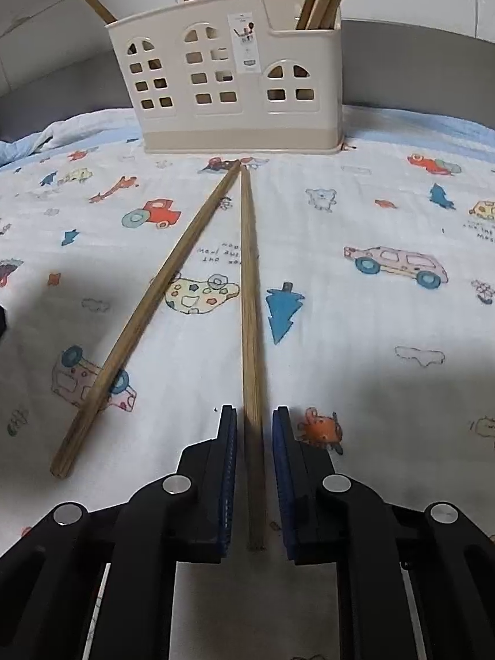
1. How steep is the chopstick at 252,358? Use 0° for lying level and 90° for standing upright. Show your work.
Ends: upper 246,165; lower 257,550
Axis, lower to upper (right, down, forward): x=-0.02, y=-0.79, z=0.61
Up: x=-0.13, y=-0.61, z=-0.78
Result: 0 degrees.
